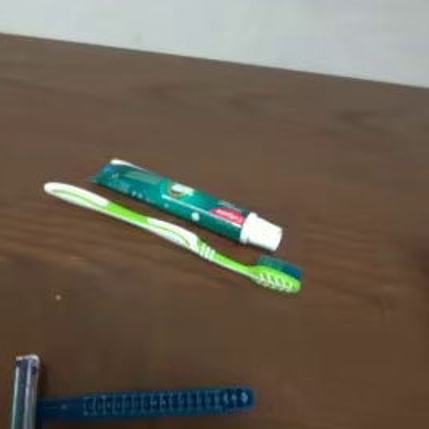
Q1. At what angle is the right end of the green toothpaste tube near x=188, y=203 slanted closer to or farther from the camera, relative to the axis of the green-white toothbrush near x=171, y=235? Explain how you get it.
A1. Ends: right x=280, y=241; left x=98, y=166
Axis, left to right (right, down, forward): (0.88, 0.36, -0.31)
Other ends: right x=299, y=290; left x=47, y=181
Other axis, left to right: (0.91, 0.37, -0.20)
Result: 7° closer.

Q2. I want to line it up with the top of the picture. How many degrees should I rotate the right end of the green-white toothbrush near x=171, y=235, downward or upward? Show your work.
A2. Ends: right x=299, y=290; left x=47, y=181
Result: Turn it 23° up.

